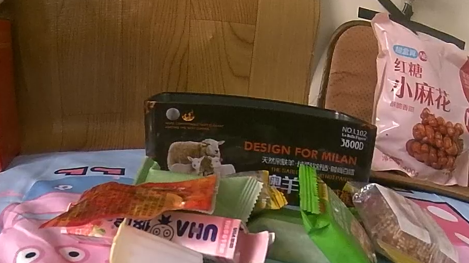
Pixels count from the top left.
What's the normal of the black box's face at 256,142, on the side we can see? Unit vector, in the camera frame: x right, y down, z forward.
(0.05, 0.13, -0.99)
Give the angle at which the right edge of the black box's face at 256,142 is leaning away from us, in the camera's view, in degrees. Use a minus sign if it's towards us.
6
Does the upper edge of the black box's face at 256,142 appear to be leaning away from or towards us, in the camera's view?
towards
